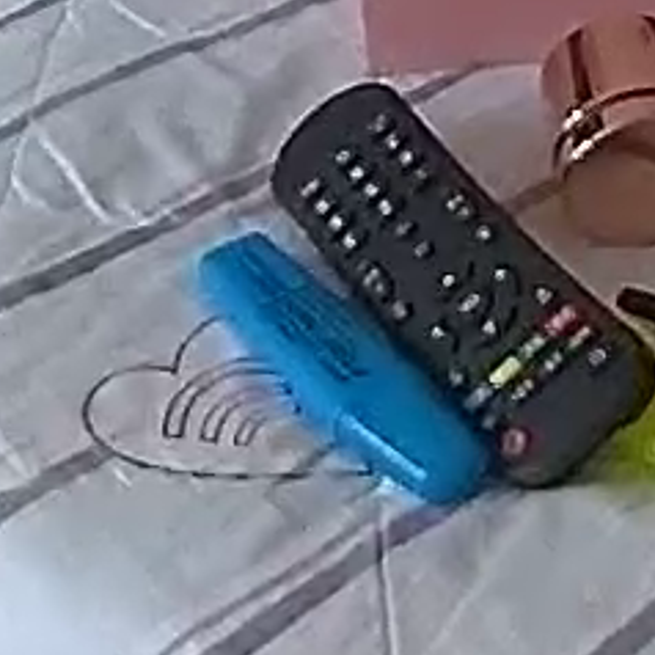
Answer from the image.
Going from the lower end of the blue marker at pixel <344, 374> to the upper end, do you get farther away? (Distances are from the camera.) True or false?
true
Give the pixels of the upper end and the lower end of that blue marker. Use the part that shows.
<219, 242> and <473, 501>
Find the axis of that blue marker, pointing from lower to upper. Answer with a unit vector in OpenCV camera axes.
x=-0.50, y=-0.56, z=0.66
